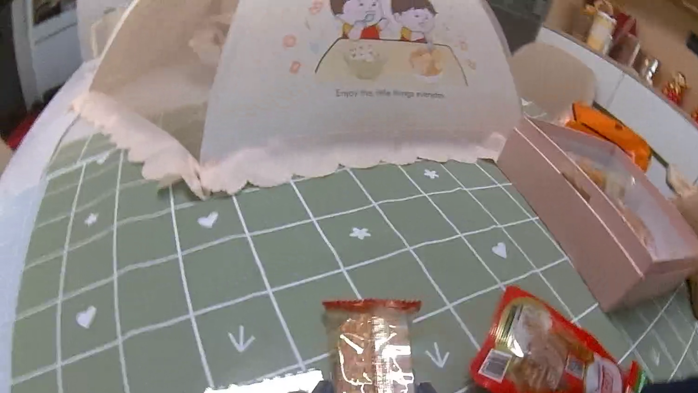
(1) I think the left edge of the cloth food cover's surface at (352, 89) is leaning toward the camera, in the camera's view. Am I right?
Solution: Yes
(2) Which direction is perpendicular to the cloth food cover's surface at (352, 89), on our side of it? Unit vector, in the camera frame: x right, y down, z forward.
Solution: [0.37, 0.07, -0.93]
